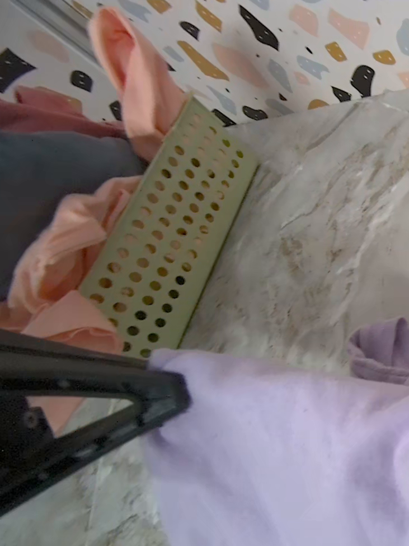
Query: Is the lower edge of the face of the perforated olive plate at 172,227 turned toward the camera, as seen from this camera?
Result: Yep
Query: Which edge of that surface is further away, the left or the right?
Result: Right
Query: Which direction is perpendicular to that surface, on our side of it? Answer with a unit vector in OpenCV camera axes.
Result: [0.52, -0.14, -0.85]
